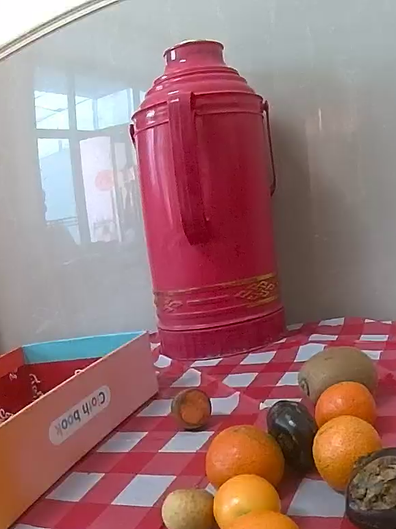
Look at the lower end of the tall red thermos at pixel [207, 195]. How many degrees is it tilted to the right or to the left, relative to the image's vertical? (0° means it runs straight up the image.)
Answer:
7 deg right
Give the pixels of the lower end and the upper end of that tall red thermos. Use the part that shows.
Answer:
[229, 354] and [192, 40]
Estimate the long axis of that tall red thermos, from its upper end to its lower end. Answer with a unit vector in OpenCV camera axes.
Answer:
(0.17, 0.98, 0.11)
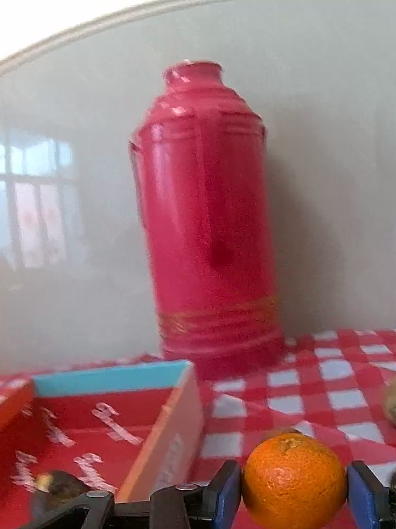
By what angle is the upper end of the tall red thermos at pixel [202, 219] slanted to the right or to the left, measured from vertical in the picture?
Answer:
6 deg left
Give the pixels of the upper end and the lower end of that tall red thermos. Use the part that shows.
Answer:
[190, 61] and [224, 379]
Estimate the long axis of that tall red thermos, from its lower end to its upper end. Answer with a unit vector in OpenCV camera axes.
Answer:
(-0.14, -0.98, -0.13)
